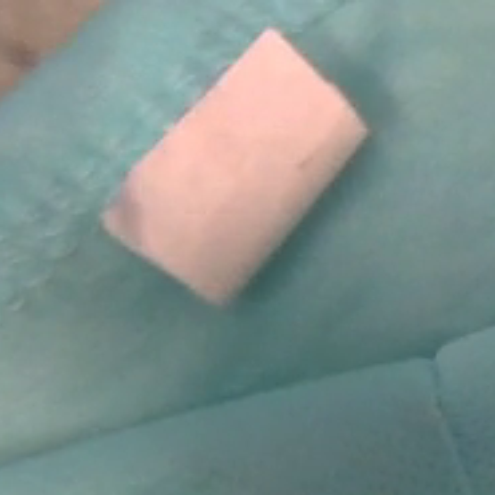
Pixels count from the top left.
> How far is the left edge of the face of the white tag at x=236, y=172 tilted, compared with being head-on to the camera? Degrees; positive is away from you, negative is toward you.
4
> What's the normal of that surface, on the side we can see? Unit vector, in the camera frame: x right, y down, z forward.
x=-0.06, y=0.04, z=-1.00
